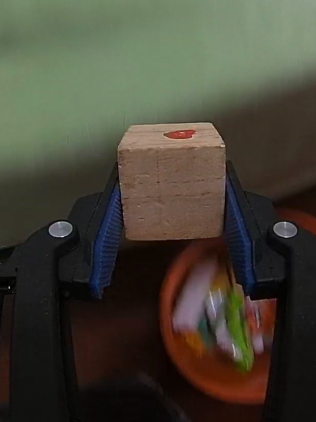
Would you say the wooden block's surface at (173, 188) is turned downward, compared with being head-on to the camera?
Yes
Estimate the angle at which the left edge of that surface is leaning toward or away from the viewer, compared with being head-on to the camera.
Away by 3°
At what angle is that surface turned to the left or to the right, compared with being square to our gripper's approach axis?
Left by 3°
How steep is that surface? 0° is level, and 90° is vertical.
35°
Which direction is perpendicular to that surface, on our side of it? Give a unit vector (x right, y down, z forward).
x=-0.09, y=0.34, z=-0.94
